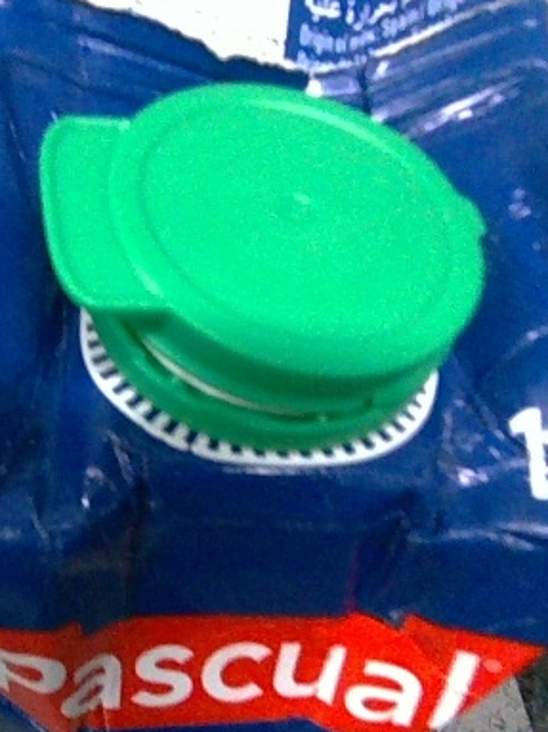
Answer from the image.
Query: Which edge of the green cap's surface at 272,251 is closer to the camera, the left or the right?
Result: left
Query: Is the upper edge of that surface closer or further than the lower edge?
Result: further
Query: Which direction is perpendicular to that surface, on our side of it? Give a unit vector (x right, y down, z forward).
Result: x=0.28, y=-0.53, z=-0.80
